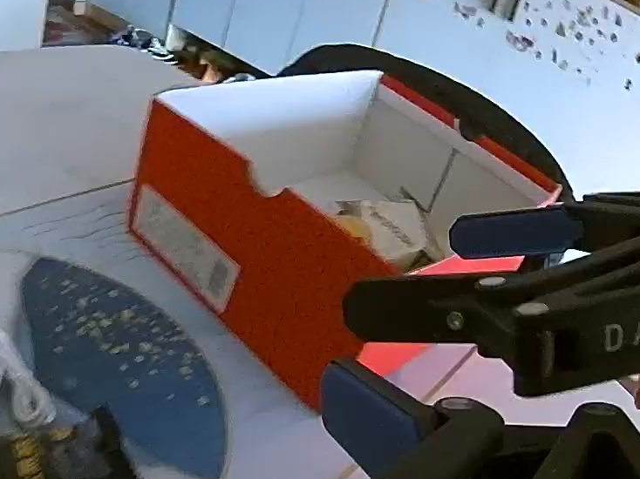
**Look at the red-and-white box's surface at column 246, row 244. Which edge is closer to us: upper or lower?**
Upper.

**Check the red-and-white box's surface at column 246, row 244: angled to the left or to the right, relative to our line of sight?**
Left.

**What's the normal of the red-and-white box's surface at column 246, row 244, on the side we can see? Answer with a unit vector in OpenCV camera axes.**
(-0.60, 0.22, -0.77)

